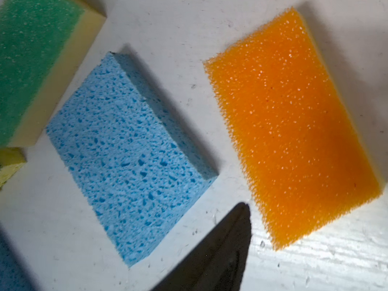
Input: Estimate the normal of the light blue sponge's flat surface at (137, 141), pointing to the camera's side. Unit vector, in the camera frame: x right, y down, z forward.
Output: (-0.66, 0.10, -0.74)
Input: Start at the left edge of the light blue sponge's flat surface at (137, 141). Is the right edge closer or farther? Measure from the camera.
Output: Closer
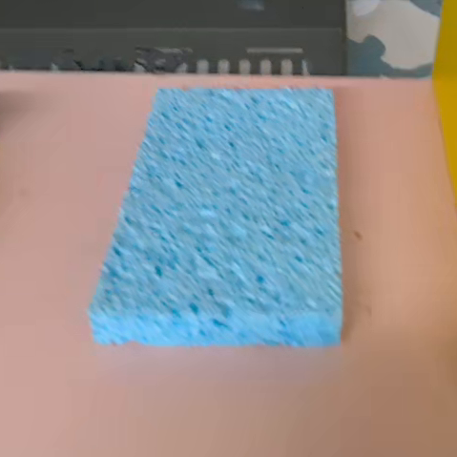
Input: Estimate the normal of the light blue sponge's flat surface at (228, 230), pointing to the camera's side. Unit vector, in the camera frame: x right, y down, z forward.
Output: (-0.09, -0.74, -0.66)
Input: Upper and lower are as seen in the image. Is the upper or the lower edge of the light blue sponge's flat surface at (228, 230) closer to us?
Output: The lower edge
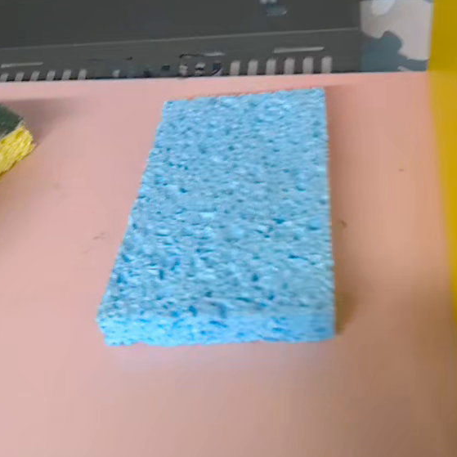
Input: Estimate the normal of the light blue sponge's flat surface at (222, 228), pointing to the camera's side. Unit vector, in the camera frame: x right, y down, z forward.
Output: (-0.18, -0.71, -0.68)
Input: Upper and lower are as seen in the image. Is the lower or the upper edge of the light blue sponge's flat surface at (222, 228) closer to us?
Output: The lower edge
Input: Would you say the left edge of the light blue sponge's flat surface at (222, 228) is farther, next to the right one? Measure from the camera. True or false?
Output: True
